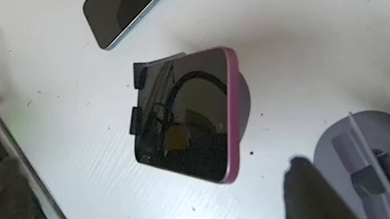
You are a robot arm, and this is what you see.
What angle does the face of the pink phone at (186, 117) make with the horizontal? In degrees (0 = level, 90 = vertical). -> 35 deg.
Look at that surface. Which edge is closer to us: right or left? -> Right.
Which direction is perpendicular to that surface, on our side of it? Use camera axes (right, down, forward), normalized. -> (-0.88, -0.06, -0.47)
